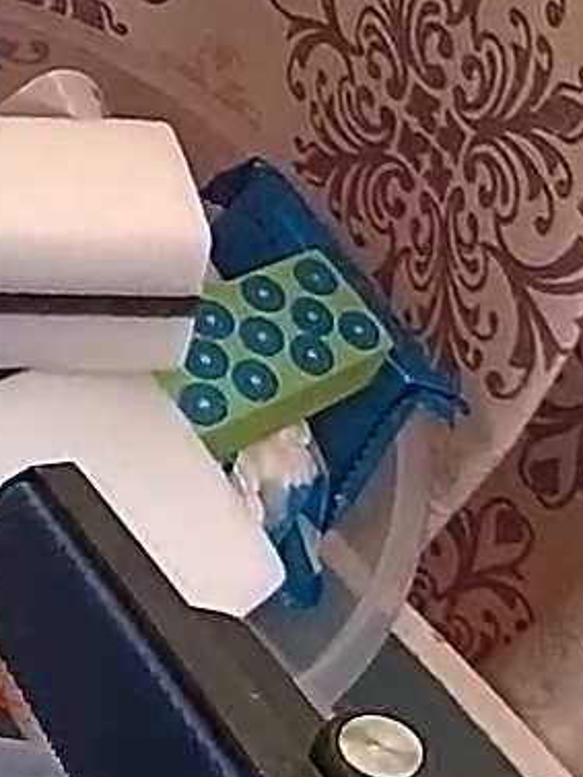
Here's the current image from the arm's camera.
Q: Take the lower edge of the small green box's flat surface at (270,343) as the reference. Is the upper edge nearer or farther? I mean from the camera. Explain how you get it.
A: Normal (right, down, forward): [0.36, -0.65, -0.67]
Result: Farther.
